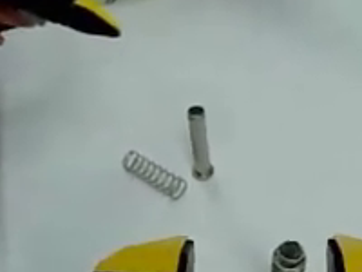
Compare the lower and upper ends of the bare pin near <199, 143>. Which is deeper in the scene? Lower
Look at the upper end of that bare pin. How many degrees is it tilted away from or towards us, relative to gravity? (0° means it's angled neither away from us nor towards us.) 1° towards
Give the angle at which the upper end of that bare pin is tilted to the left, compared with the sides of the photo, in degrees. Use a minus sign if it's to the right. 6
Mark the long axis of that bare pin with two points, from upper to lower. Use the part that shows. <195, 105> and <203, 180>
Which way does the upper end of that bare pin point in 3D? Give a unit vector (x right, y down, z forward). x=-0.10, y=-0.75, z=-0.66
